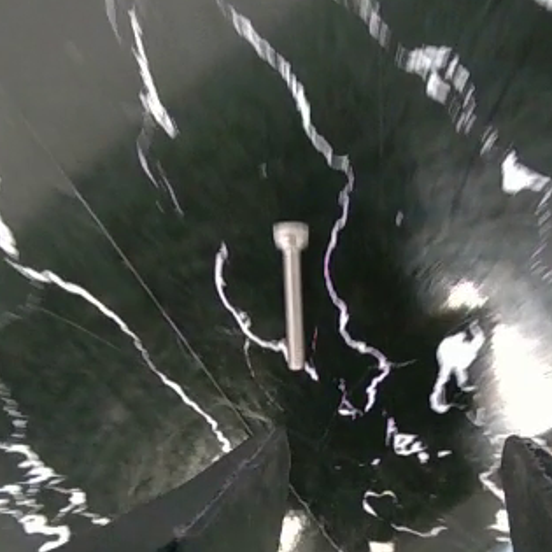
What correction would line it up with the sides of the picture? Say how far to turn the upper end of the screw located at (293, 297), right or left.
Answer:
turn it 3° right
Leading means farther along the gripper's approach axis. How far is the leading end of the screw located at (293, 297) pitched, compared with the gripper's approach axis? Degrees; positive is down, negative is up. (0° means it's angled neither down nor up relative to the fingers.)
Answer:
-51
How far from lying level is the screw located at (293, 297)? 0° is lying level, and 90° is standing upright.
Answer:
3°
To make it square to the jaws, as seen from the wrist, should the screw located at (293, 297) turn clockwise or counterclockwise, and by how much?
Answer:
turn it 2° clockwise
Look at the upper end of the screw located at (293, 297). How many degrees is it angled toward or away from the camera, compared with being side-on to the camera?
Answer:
5° toward
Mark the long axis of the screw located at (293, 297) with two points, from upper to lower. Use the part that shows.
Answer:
(289, 223) and (296, 370)
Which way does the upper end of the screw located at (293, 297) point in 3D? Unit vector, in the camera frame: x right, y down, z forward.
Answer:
(-0.04, -1.00, -0.06)
